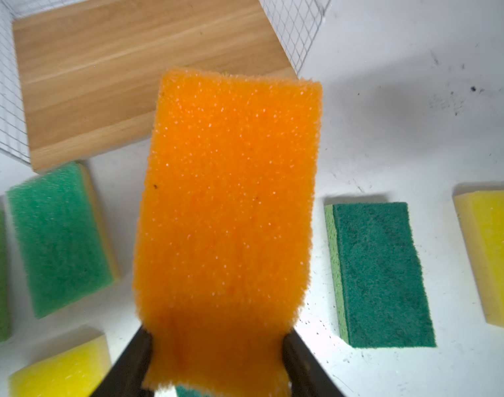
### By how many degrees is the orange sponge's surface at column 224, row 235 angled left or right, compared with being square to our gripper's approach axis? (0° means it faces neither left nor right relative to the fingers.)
1 degree left

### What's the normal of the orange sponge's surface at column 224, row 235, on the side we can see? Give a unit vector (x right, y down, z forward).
(0.17, -0.15, -0.98)

